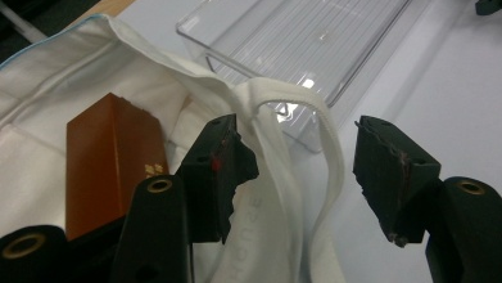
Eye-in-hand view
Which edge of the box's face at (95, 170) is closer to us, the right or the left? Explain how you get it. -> Normal (right, down, forward): x=-0.43, y=-0.32, z=-0.84
Result: the right edge
